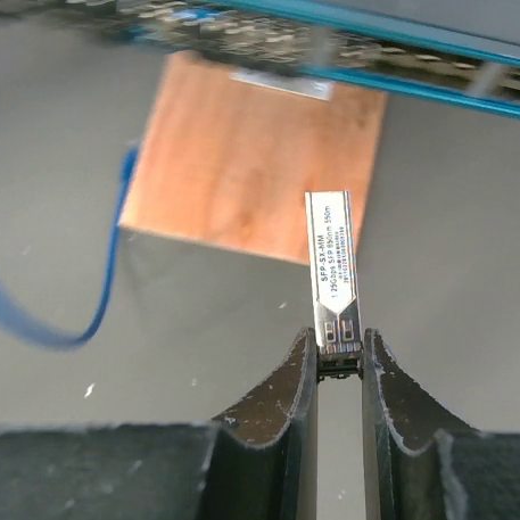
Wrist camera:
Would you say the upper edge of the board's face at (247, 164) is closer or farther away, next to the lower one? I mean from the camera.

farther away

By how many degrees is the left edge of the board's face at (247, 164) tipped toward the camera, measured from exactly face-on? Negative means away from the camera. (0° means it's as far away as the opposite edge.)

-5

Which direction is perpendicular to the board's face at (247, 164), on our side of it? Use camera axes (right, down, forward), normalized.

(-0.07, -0.20, -0.98)

